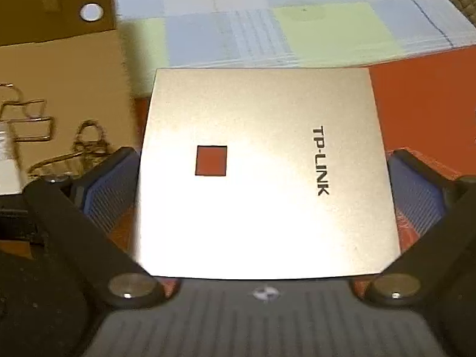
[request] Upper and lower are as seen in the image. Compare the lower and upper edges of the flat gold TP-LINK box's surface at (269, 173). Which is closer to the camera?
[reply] The lower edge
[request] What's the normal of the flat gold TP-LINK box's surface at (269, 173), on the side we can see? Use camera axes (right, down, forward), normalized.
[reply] [-0.05, -0.43, -0.90]
